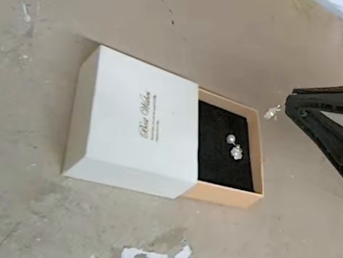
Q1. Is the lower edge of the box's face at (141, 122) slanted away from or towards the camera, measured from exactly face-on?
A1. Towards.

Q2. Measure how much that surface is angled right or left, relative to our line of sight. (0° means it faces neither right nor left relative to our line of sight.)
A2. Right by 33°.

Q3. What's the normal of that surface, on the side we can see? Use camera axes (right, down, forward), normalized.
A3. (0.53, -0.40, -0.74)

